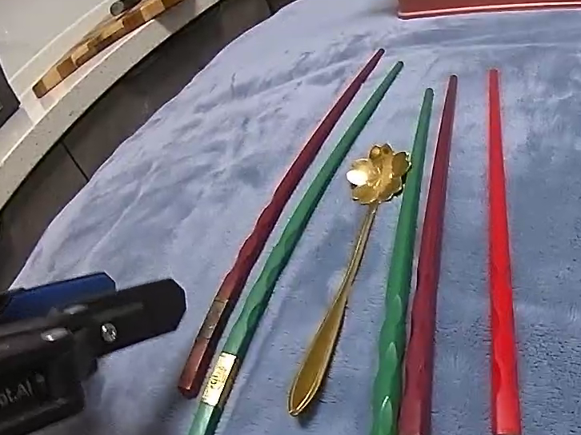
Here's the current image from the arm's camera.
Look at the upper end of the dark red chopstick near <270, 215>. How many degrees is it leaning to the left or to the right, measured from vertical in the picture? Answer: to the right by 30 degrees
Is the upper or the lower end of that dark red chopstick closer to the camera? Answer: the lower end
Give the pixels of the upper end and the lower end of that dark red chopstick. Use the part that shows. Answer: <382, 49> and <183, 395>
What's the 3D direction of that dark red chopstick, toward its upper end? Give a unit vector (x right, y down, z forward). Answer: (0.39, -0.71, 0.59)
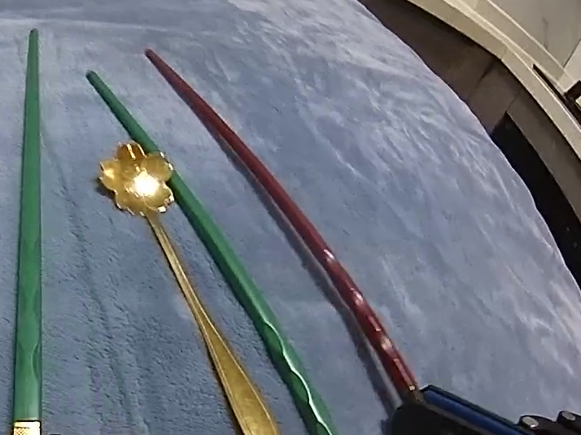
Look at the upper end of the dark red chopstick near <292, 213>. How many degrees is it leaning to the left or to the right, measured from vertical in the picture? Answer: to the left by 38 degrees
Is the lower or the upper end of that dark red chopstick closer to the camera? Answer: the lower end
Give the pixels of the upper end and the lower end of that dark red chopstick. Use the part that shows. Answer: <144, 51> and <412, 396>
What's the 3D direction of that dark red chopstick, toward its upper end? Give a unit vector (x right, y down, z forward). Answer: (-0.59, -0.73, 0.35)
